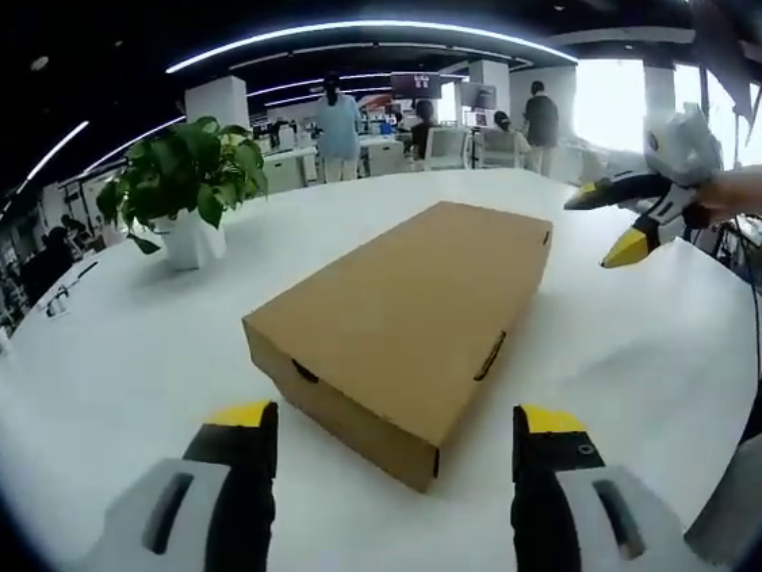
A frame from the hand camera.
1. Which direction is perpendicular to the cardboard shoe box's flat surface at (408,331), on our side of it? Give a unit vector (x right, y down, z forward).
(-0.09, -0.84, -0.53)
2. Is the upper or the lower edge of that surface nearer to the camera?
the lower edge
